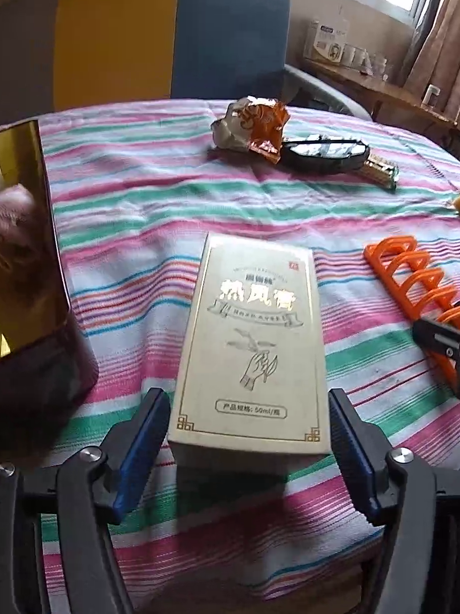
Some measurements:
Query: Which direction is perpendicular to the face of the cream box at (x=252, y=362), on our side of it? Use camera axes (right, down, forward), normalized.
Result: x=0.10, y=-0.58, z=-0.81
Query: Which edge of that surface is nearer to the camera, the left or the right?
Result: Left
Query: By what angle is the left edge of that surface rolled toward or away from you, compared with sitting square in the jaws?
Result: 7 deg toward
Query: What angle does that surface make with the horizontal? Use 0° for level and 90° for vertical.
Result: 2 deg
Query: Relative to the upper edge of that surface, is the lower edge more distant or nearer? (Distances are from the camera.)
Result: Nearer
